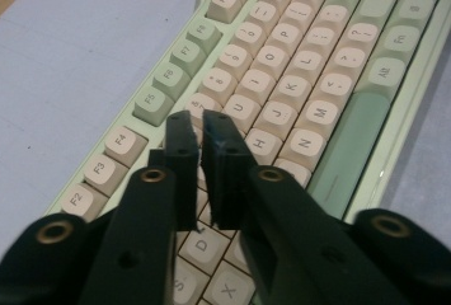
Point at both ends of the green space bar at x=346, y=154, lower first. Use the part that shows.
x=321, y=210 and x=374, y=93
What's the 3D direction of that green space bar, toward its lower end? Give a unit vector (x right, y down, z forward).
x=-0.48, y=0.81, z=-0.34
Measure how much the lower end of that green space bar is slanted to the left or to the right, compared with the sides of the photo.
To the left by 25 degrees
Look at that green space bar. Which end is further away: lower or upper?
The upper end
